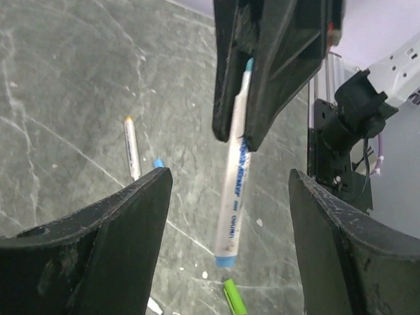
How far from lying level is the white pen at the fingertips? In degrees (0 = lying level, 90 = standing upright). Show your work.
Ends: upper x=245, y=58; lower x=225, y=267
Axis, lower to upper (right, down, forward): (0.09, -0.99, -0.08)
Up: (0.28, -0.52, -0.81)
Result: 38 degrees

